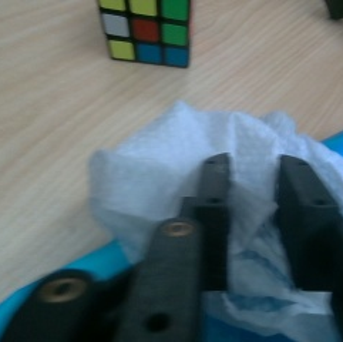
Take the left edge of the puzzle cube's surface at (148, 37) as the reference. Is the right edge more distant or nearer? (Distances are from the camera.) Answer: nearer
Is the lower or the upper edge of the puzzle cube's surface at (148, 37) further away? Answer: the lower edge
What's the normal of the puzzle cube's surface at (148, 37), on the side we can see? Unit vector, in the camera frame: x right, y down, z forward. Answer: x=-0.12, y=0.87, z=-0.47
